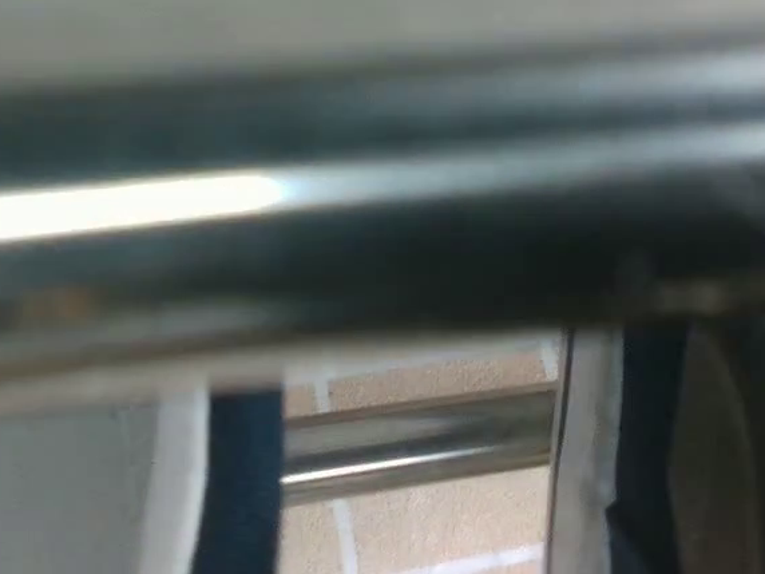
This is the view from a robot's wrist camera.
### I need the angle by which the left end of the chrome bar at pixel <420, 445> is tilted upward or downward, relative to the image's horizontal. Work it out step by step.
Ends: left <279, 472>; right <561, 419>
Result: down by 11 deg

